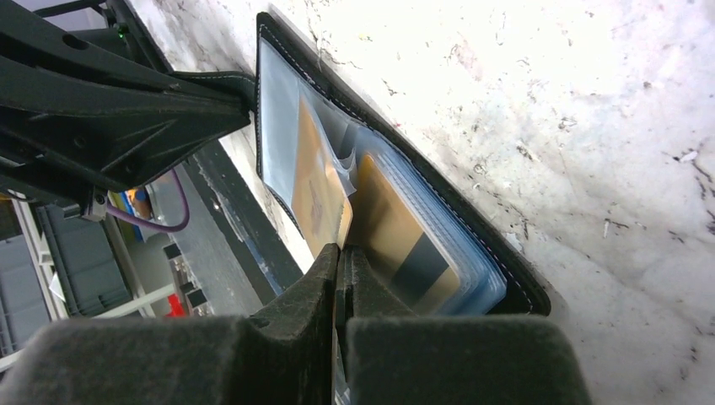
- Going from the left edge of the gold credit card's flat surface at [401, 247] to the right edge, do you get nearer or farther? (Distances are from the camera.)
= Nearer.
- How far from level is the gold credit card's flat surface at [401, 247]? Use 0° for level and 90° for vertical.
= 7 degrees.
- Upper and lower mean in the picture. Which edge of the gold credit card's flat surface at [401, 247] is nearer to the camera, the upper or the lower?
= The upper edge.
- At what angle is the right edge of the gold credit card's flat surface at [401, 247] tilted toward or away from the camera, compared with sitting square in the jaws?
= Toward the camera by 56 degrees.
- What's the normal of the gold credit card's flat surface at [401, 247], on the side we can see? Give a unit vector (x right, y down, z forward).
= (-0.82, 0.23, -0.52)
